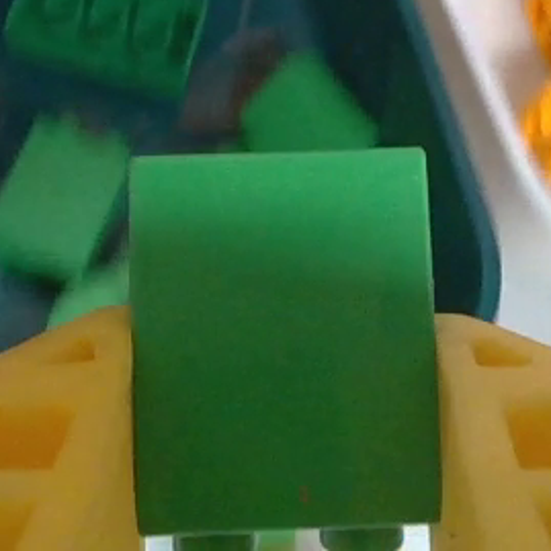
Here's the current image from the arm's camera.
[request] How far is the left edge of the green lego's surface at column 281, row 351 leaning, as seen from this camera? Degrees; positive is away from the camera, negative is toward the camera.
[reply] -1
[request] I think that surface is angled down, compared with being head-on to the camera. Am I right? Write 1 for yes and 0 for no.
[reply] 1
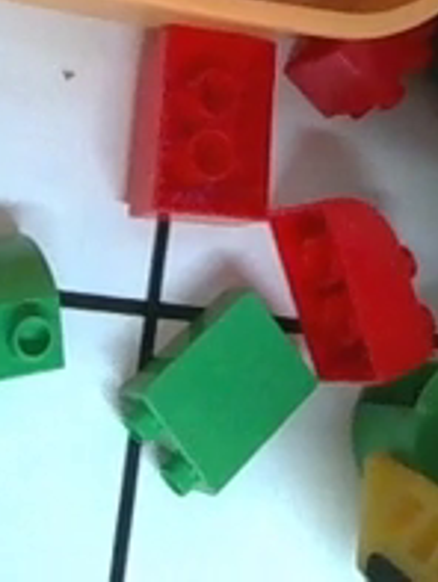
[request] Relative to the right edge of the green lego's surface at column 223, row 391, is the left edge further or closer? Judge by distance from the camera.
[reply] Closer
